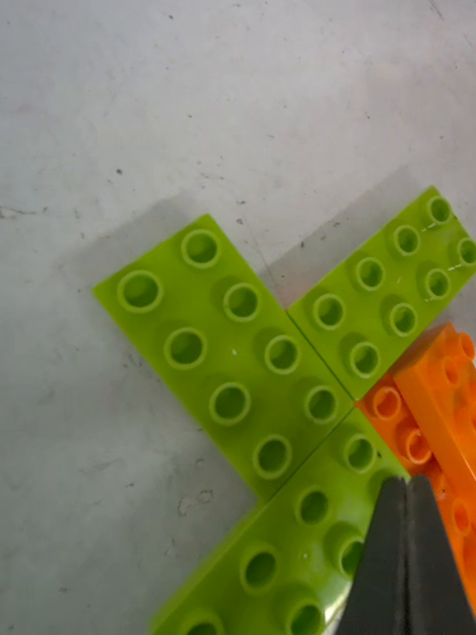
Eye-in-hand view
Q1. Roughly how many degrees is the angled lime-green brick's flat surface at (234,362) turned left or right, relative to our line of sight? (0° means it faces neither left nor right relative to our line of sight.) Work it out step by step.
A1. Normal (right, down, forward): (0.09, -0.05, -0.99)
Result: 5° right

